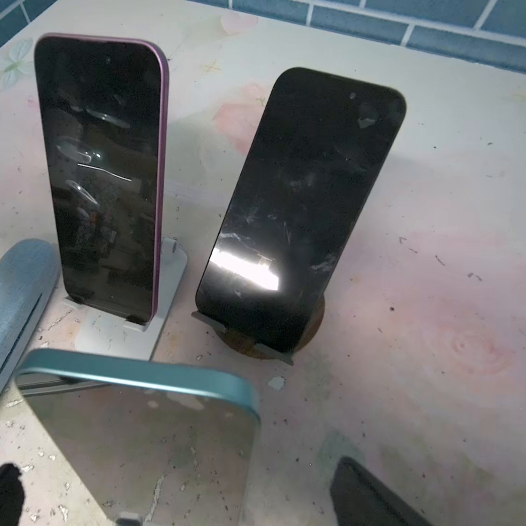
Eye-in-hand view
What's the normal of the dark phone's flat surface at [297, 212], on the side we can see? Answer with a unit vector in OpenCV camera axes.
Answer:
[-0.09, -0.01, -1.00]
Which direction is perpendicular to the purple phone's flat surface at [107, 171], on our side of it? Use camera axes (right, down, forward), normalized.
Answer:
[-0.13, 0.42, -0.90]
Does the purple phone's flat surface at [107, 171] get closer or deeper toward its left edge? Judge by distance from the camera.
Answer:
deeper
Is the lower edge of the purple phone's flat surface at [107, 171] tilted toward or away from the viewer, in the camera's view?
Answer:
away from the viewer
